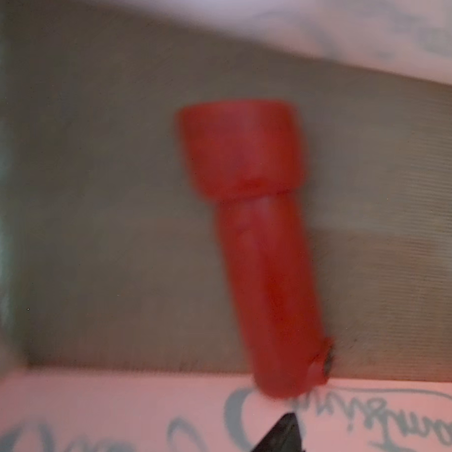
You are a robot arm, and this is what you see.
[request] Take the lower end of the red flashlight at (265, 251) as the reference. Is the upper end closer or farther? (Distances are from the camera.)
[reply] closer
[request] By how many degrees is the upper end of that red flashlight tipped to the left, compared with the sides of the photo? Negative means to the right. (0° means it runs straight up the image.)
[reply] 11
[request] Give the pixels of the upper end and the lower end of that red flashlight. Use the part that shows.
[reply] (236, 100) and (294, 397)
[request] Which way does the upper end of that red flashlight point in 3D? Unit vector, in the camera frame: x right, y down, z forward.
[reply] x=-0.20, y=-0.97, z=-0.13
